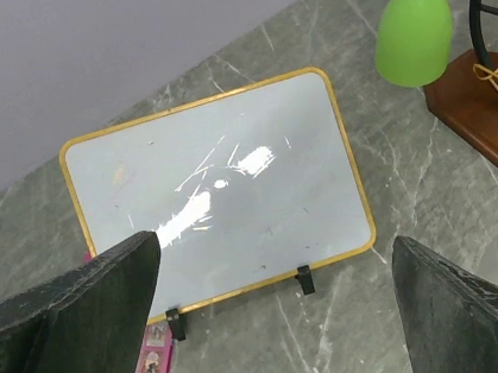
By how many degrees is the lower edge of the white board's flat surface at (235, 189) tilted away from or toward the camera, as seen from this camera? away by 1°
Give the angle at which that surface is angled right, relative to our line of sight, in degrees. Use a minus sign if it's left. 0
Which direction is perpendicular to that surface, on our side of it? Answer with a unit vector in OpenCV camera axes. (0.03, 0.01, -1.00)
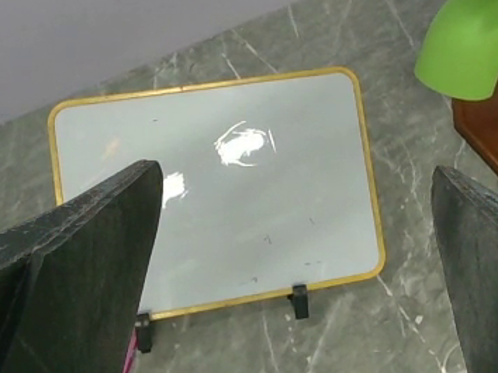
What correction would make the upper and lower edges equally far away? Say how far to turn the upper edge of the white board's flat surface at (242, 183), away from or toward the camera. turn it away from the camera by 2°
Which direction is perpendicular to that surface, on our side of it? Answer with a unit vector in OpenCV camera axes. (0.07, 0.04, -1.00)
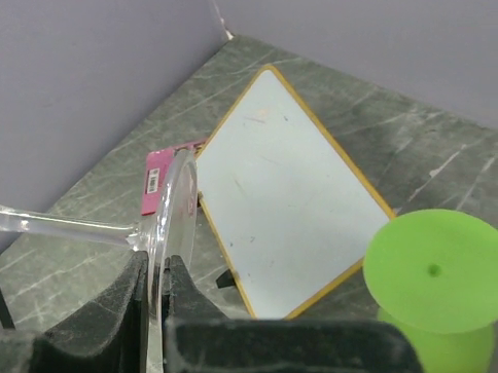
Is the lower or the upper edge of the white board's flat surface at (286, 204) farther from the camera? upper
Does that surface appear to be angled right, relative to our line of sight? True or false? false
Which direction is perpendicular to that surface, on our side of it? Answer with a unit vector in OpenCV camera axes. (-0.70, -0.17, -0.69)
